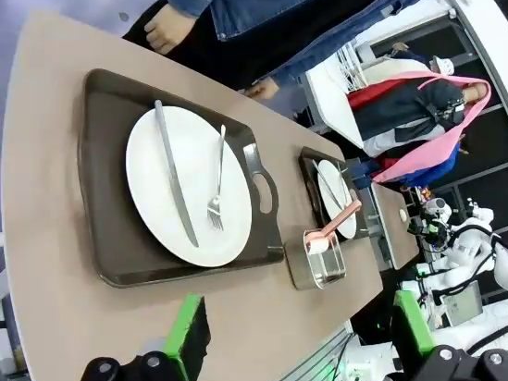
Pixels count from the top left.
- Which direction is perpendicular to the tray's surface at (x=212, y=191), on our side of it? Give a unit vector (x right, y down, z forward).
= (0.75, -0.32, -0.58)
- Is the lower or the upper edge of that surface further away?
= The upper edge
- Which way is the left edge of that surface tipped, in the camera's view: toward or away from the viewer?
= Toward the viewer
